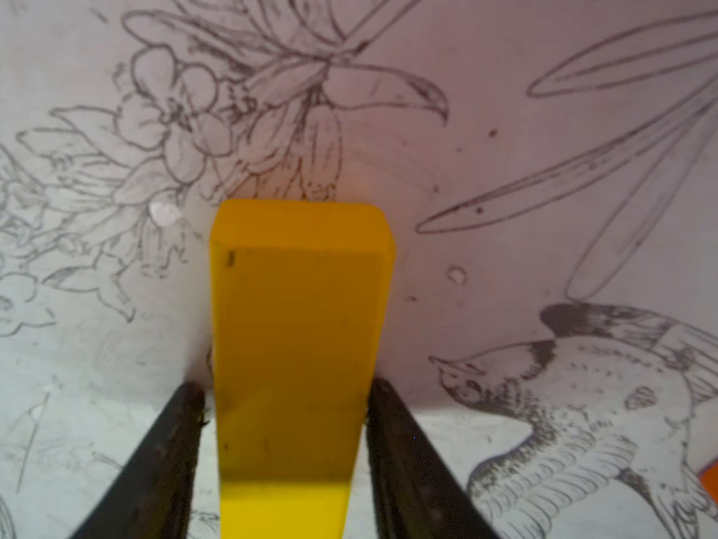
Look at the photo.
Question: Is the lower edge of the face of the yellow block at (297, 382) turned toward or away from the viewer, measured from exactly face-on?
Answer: away

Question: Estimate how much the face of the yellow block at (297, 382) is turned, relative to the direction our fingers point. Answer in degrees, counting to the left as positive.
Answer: 0

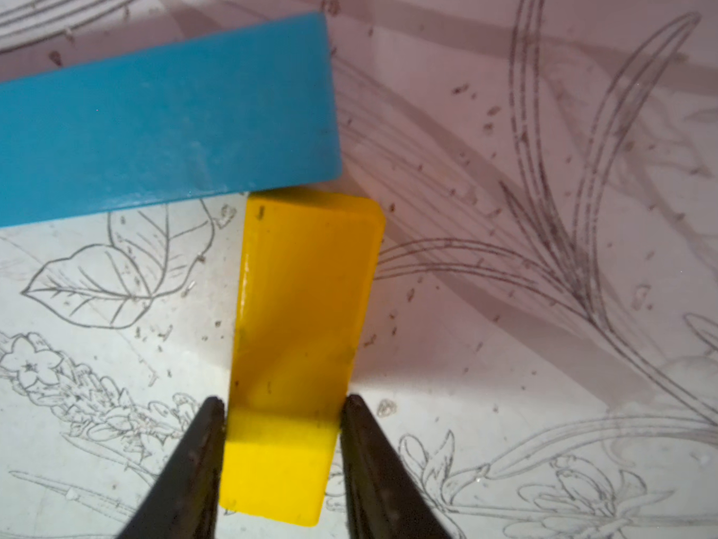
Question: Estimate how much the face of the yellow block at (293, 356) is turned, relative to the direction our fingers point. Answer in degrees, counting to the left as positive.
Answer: 3

